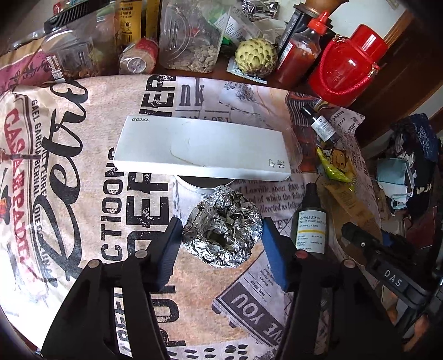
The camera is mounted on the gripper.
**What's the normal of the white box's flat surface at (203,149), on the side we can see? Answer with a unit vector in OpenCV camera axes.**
x=0.21, y=-0.35, z=-0.91

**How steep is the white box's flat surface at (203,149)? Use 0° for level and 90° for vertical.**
1 deg

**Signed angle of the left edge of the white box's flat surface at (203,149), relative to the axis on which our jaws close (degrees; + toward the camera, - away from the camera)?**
11

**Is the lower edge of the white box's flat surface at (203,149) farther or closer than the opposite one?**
closer

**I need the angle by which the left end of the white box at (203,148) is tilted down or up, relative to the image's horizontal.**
8 deg up

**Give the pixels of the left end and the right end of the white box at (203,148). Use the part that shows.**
(115,139) and (292,162)

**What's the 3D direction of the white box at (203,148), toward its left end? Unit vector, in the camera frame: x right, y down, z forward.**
x=-0.98, y=-0.11, z=-0.18

